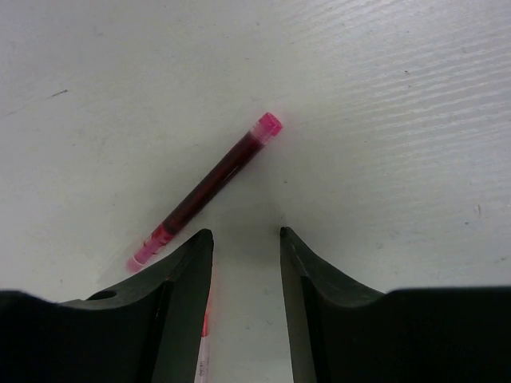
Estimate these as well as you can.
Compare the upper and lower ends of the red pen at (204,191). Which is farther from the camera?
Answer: Lower
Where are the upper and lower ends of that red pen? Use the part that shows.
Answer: (276,118) and (129,270)
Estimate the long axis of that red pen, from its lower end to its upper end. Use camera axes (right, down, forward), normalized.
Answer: x=0.68, y=-0.64, z=-0.37
